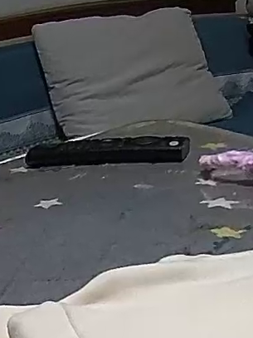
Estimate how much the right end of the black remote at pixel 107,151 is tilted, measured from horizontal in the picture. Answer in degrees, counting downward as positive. -3
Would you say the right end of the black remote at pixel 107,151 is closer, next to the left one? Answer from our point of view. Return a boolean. True
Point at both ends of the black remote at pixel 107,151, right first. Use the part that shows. 189,149 and 25,157
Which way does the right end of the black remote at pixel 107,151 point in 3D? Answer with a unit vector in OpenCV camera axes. [0.95, -0.02, -0.31]
